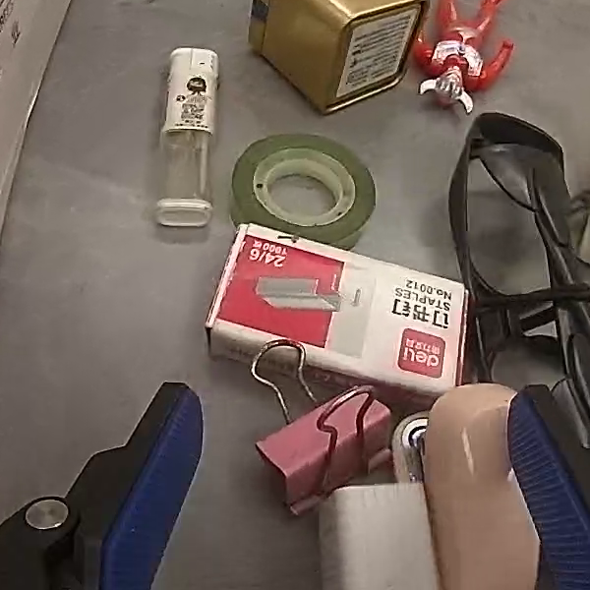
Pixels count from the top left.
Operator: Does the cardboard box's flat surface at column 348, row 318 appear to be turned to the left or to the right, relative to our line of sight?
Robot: Right.
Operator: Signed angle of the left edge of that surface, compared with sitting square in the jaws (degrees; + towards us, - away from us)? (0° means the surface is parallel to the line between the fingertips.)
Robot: 12
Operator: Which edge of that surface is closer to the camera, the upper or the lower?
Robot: Lower.
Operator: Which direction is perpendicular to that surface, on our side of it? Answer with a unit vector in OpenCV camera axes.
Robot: x=0.15, y=-0.50, z=-0.86
